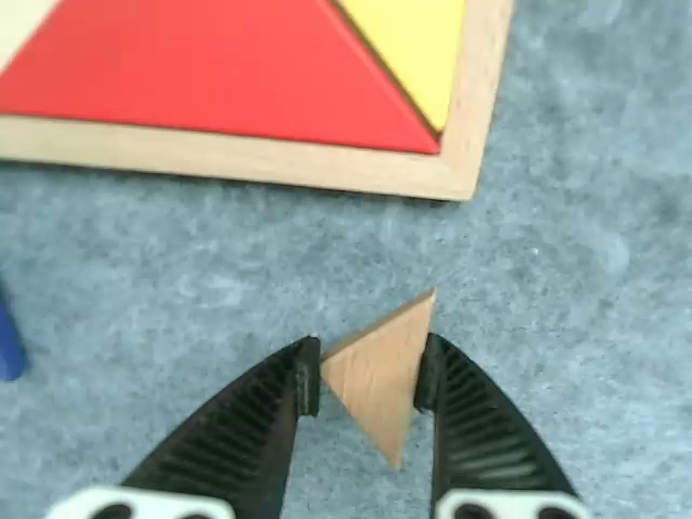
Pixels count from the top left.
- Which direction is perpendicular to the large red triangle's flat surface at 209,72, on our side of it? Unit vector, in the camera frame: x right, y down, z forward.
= (-0.01, 0.45, -0.89)
